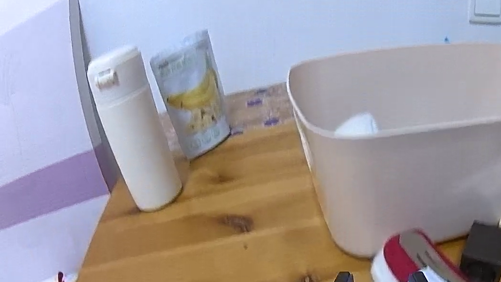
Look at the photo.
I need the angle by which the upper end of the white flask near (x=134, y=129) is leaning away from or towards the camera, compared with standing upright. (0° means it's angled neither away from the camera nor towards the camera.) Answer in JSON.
{"direction": "towards", "degrees": 2}
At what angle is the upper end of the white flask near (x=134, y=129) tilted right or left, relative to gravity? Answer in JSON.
{"direction": "right", "degrees": 1}
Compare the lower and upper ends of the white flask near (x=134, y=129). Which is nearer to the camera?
Upper.
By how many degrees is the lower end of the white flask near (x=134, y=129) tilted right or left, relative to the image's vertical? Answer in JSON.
{"direction": "right", "degrees": 18}
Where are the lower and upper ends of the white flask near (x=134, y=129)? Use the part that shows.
(x=163, y=206) and (x=112, y=50)
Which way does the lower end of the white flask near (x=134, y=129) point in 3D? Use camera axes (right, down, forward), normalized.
x=0.20, y=0.87, z=0.45
